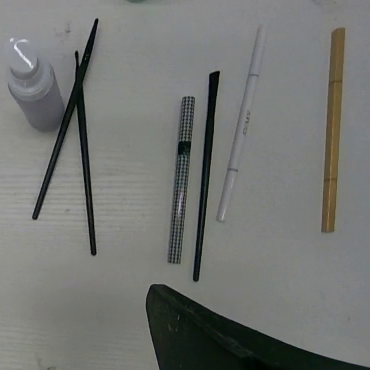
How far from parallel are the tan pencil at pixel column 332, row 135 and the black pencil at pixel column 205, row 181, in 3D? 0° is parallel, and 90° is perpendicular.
3°
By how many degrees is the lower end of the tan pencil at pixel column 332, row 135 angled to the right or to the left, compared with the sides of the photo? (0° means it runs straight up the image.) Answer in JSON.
{"direction": "left", "degrees": 3}
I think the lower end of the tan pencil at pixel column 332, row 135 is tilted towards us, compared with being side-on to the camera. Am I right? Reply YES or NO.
YES
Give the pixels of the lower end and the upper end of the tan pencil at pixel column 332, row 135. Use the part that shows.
column 328, row 232 and column 338, row 28
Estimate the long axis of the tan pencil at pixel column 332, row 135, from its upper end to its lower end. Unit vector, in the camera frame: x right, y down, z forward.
(-0.02, 0.99, -0.15)
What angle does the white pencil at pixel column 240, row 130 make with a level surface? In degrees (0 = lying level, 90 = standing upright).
0°
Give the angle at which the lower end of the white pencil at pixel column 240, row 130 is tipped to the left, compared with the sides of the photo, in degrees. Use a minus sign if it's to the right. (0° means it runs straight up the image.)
13
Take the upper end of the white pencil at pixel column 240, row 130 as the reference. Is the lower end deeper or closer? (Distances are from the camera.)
closer
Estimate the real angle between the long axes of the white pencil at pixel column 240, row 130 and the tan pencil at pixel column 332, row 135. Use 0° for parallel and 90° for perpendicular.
10°
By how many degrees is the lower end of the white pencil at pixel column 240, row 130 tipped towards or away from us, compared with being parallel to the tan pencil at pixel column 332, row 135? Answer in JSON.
{"direction": "towards", "degrees": 3}
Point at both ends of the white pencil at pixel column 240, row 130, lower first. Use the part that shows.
column 220, row 221 and column 264, row 25
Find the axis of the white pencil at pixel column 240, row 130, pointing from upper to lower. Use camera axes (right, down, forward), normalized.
(-0.19, 0.97, -0.18)
